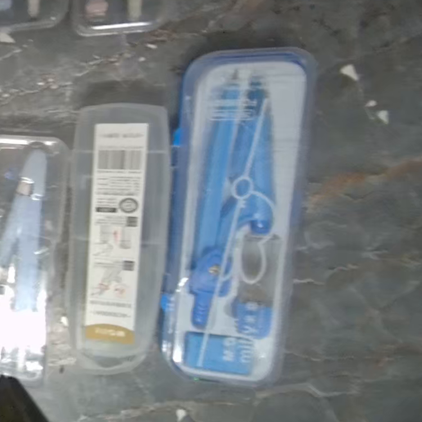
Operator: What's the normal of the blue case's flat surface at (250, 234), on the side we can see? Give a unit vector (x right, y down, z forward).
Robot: (0.39, 0.16, -0.91)
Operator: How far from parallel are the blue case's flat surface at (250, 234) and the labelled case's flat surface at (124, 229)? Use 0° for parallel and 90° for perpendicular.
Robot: 5°
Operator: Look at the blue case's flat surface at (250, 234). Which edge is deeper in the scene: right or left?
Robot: right
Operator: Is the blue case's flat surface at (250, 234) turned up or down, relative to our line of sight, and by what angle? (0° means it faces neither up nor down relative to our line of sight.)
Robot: down by 13°
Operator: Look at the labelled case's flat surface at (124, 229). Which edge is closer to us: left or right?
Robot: left
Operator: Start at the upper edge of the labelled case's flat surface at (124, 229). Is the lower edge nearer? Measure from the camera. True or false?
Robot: false
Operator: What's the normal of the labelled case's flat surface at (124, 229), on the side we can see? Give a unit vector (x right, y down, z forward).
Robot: (0.32, 0.11, -0.94)
